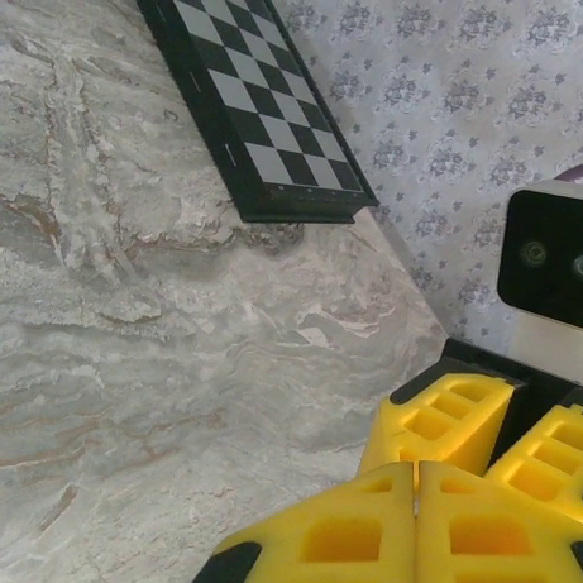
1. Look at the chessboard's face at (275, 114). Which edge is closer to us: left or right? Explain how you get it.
Normal (right, down, forward): (0.63, -0.47, -0.62)
Result: left
